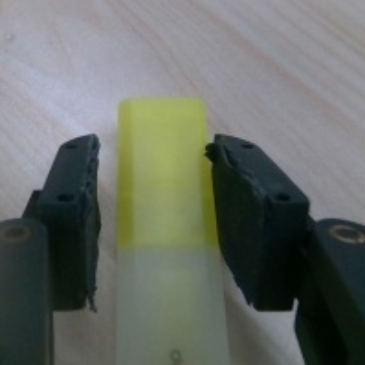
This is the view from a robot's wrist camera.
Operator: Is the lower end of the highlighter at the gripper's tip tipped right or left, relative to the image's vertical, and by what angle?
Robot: right by 3°
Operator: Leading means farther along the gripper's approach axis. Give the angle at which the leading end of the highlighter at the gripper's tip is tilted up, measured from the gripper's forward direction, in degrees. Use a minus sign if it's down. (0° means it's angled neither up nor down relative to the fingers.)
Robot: 47
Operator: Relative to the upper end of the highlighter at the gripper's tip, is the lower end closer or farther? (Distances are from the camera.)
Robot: closer
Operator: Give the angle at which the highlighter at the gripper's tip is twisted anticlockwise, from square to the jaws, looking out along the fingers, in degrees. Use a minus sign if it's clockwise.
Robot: 1
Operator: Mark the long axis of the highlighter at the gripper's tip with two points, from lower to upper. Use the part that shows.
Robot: (174,364) and (158,96)
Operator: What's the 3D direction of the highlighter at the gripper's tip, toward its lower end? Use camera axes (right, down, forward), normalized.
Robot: (0.07, 0.94, -0.33)
